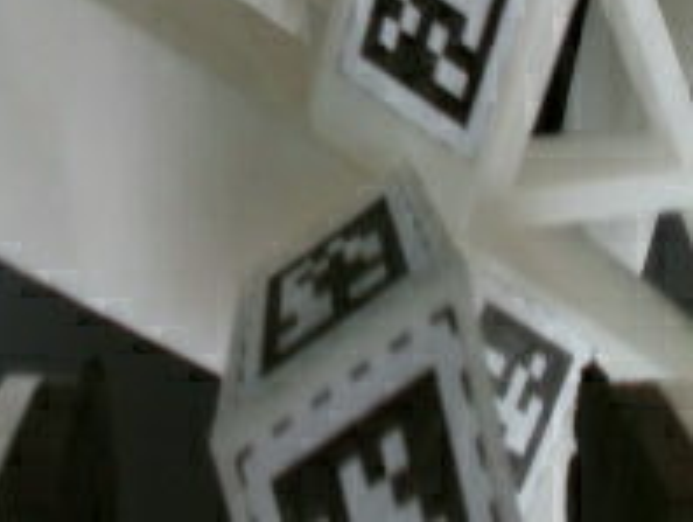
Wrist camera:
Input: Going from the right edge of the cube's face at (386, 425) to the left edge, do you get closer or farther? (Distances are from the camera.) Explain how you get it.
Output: Normal (right, down, forward): (0.10, 0.34, -0.94)
Result: Closer.
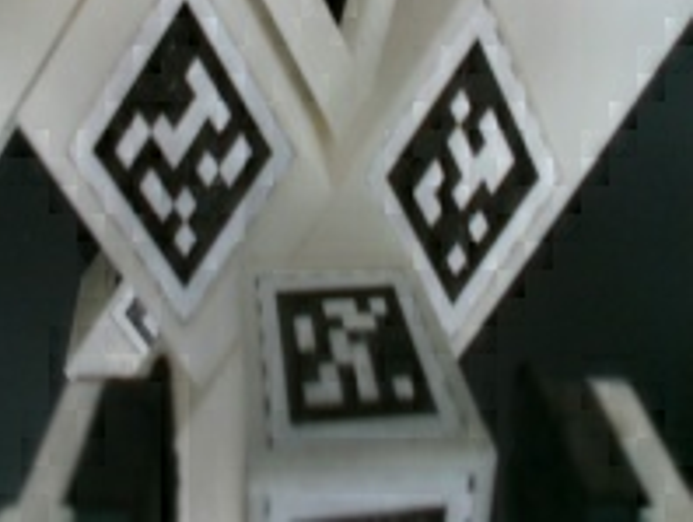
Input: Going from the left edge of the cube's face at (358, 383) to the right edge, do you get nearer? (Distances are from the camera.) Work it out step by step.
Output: Normal (right, down, forward): (0.09, -0.88, -0.46)
Result: No.
